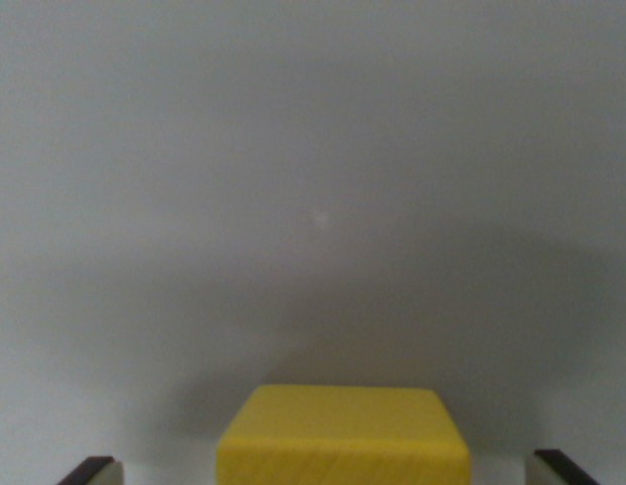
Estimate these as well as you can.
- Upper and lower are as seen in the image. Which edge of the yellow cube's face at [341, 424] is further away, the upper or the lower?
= upper
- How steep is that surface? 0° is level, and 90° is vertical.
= 87°
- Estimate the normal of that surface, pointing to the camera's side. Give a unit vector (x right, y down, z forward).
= (0.03, -1.00, -0.04)
